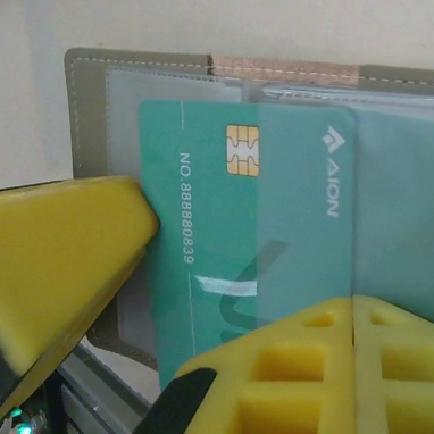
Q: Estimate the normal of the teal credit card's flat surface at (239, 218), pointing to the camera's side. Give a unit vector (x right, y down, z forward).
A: (-0.64, 0.28, -0.72)
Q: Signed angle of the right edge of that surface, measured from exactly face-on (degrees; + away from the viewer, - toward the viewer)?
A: -39
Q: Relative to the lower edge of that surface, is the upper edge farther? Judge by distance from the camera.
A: no
